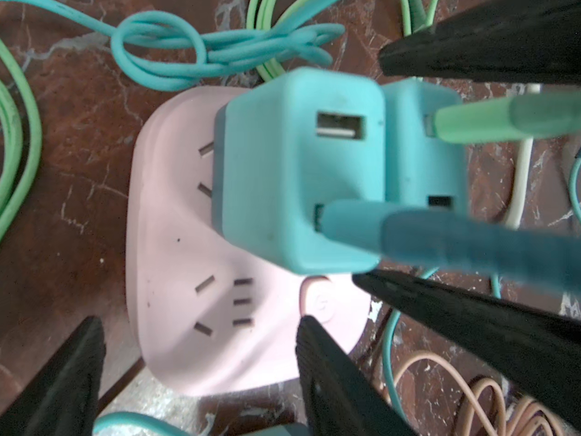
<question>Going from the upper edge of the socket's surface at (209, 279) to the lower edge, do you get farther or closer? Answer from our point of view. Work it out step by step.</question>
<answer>Normal (right, down, forward): (0.59, 0.11, -0.80)
Result: farther</answer>
